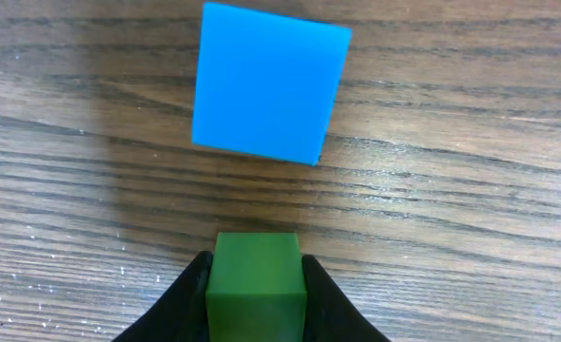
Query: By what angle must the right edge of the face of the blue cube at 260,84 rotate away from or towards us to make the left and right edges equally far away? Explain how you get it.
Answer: Normal (right, down, forward): (-0.02, 0.35, -0.94)
Result: Turn it away from us by 5°.
